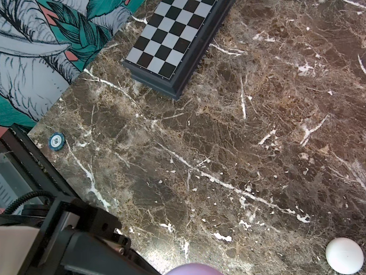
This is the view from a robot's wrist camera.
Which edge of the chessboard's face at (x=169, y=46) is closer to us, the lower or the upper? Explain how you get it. Normal (right, down, forward): x=-0.25, y=-0.40, z=-0.88
Result: Lower.
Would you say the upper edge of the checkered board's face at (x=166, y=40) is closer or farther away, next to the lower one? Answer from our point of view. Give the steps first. Normal (right, down, forward): x=-0.25, y=-0.40, z=-0.88
Result: Farther away.
